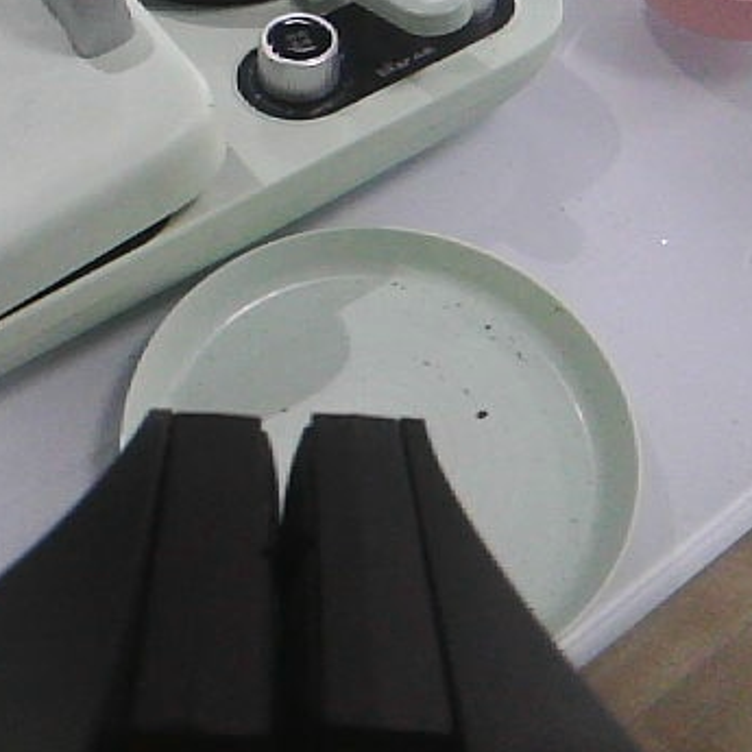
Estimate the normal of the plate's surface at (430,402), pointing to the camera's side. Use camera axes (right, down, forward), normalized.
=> (0.08, -0.52, -0.85)
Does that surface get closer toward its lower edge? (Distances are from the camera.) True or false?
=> True.
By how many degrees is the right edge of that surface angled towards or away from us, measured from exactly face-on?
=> 8 degrees away.
